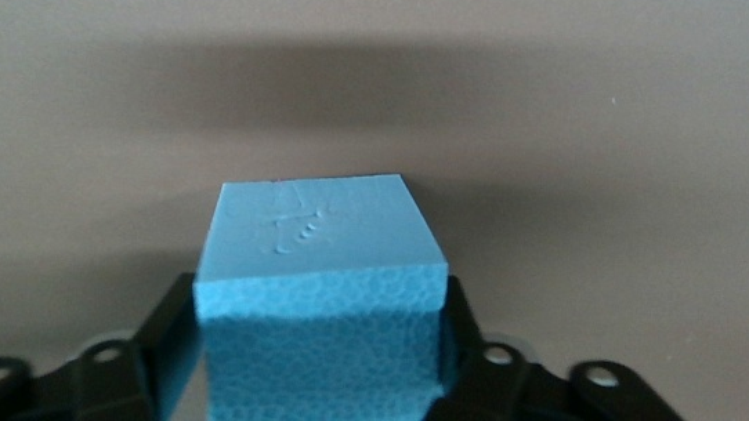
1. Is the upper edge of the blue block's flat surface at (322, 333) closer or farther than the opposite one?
closer
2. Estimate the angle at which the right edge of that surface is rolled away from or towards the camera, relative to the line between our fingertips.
9° away
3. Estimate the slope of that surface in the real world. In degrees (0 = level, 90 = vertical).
0°
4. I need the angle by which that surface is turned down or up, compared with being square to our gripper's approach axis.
9° down
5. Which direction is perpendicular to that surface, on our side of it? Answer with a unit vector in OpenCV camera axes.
[0.19, 0.43, -0.88]
